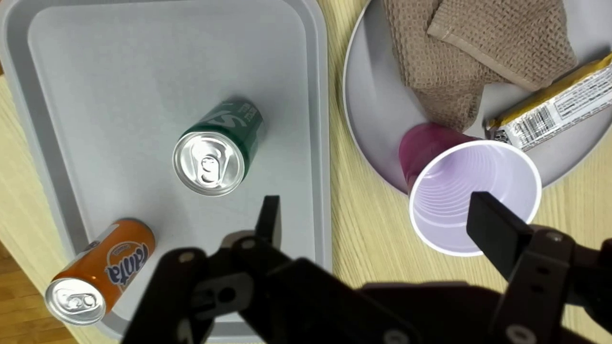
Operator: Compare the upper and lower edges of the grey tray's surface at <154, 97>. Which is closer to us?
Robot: Upper.
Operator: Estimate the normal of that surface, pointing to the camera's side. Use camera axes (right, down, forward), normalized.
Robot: x=-0.03, y=0.36, z=-0.93
